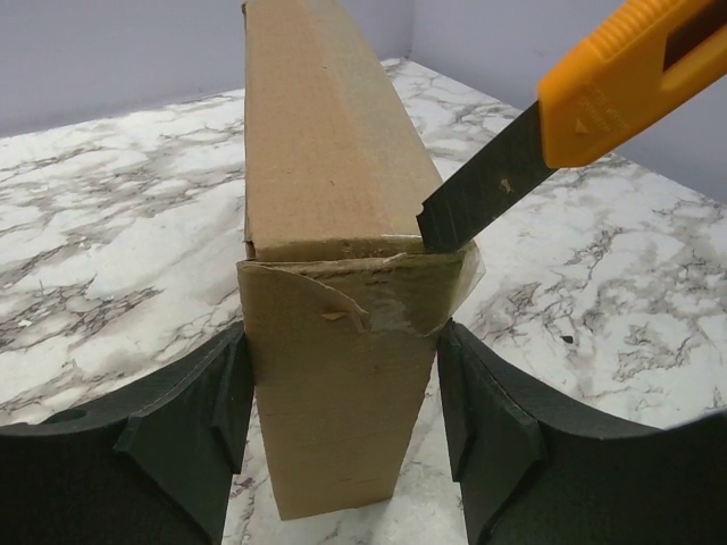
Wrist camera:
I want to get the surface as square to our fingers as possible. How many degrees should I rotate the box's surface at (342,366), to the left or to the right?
Turn it to the left by 11 degrees.
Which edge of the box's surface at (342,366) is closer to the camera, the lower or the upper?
The upper edge.
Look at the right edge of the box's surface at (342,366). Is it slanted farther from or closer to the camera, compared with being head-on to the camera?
Farther from the camera.
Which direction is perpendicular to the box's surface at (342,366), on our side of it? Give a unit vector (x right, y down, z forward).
(0.18, 0.67, -0.72)
